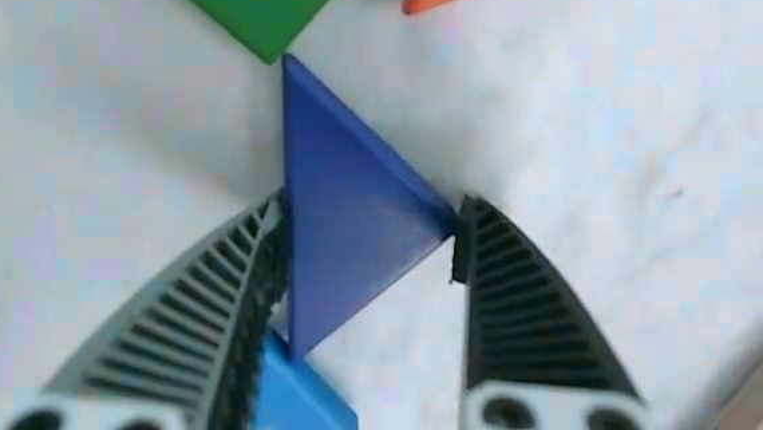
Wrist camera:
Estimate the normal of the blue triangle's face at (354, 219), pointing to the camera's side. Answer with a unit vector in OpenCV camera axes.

x=0.06, y=0.46, z=-0.89

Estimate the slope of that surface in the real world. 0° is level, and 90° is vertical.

3 deg

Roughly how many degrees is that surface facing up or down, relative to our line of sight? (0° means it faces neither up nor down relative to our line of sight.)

down by 28 deg

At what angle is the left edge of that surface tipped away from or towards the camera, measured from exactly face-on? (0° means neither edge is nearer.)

towards by 1 deg

